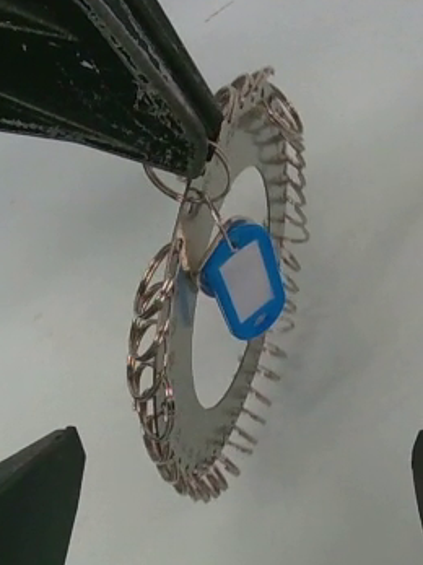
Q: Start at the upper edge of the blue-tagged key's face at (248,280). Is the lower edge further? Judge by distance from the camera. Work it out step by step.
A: Normal (right, down, forward): [0.56, 0.30, -0.78]
Result: Yes
